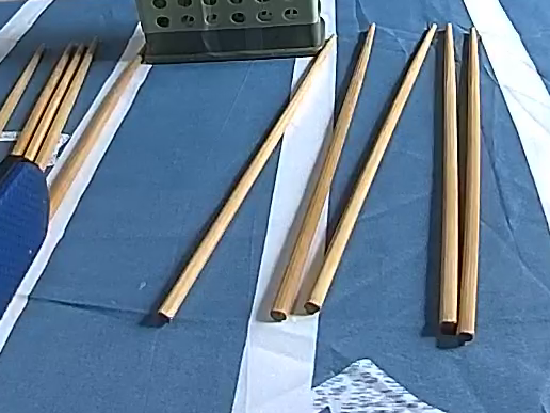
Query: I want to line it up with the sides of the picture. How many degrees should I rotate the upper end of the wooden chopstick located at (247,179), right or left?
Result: Turn it left by 32°
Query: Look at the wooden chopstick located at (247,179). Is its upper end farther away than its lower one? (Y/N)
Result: Y
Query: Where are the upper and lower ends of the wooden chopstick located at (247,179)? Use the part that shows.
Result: (334,36) and (160,318)
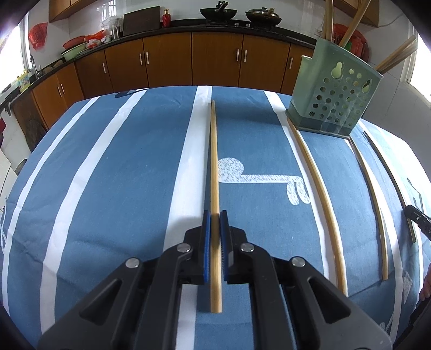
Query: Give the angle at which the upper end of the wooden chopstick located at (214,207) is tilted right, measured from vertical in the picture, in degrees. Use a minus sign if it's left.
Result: -1
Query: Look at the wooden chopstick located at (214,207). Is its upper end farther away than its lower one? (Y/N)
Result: Y
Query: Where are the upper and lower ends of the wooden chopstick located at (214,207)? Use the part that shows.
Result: (213,100) and (216,313)
